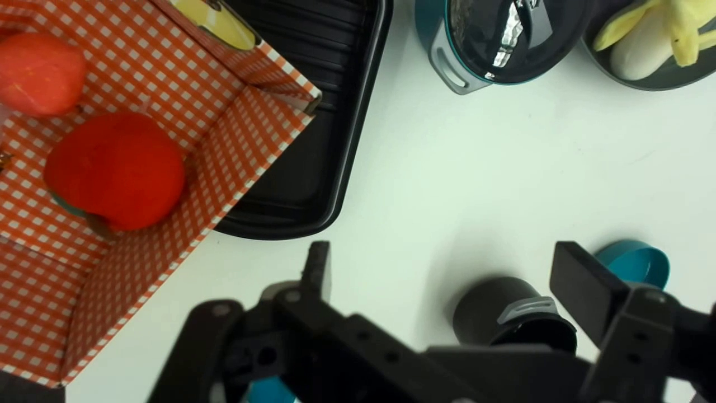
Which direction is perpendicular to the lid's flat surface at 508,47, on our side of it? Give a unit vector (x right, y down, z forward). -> [0.13, 0.49, -0.86]
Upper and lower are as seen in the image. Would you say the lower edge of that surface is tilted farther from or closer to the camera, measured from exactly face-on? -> Farther
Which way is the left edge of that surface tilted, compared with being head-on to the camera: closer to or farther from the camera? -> Closer
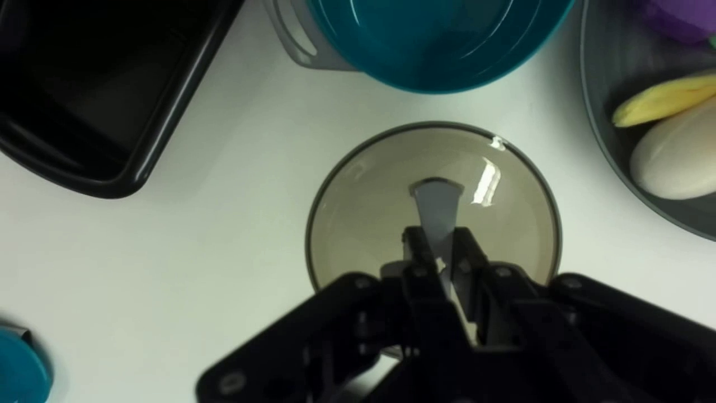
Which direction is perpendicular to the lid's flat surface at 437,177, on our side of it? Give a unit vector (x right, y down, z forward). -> [-0.05, 0.29, -0.95]
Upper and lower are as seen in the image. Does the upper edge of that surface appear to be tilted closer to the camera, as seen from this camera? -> Yep
